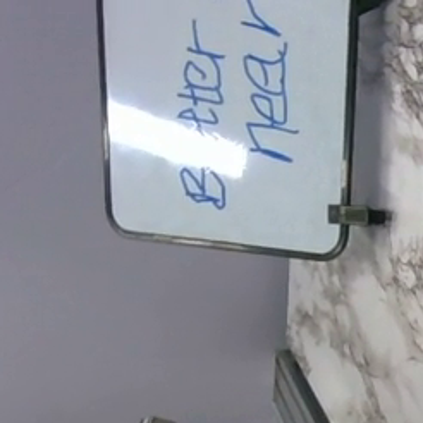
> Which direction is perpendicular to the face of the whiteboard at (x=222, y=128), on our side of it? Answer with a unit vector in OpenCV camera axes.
(-0.64, -0.03, -0.77)
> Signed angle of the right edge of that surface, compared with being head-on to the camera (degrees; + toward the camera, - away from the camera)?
39
